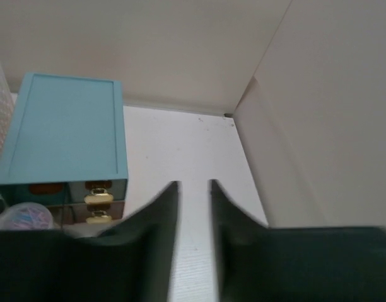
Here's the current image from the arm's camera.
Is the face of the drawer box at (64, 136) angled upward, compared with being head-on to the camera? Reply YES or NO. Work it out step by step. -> Normal (right, down, forward): (0.27, -0.62, -0.73)
Result: YES
